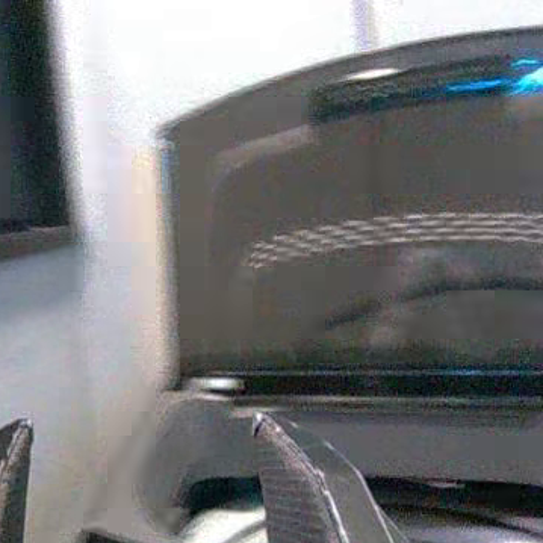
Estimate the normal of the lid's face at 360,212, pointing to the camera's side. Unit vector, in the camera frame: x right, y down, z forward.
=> [-0.07, 0.14, -0.99]
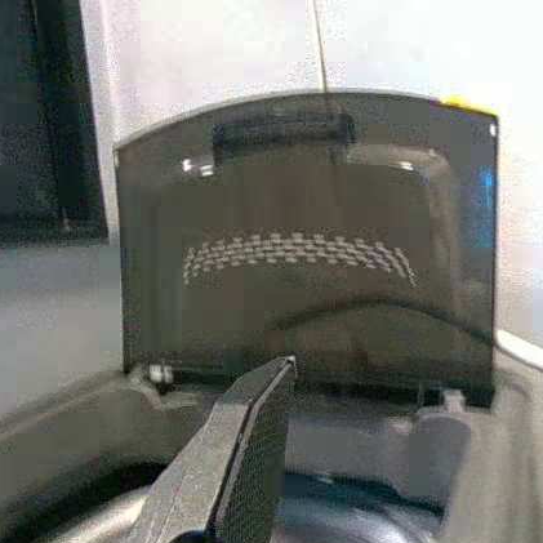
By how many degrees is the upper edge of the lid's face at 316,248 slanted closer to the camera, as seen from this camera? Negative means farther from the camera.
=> 1
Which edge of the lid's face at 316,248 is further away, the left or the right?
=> Left.
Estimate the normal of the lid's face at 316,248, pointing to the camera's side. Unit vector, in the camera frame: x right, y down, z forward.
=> [-0.51, 0.06, -0.86]
